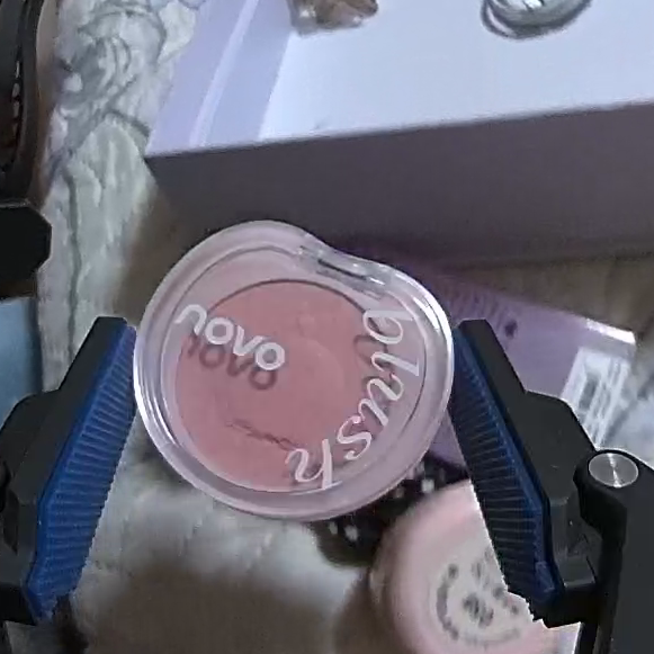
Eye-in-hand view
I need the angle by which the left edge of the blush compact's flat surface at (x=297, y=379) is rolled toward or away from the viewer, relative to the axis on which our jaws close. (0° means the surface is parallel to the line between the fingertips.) 10 deg away
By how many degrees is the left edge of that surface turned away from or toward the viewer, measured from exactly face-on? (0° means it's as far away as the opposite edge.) 10 deg away
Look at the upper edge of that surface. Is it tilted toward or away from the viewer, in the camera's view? Away
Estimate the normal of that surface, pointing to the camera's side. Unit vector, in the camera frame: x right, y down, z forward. [-0.14, -0.34, -0.93]
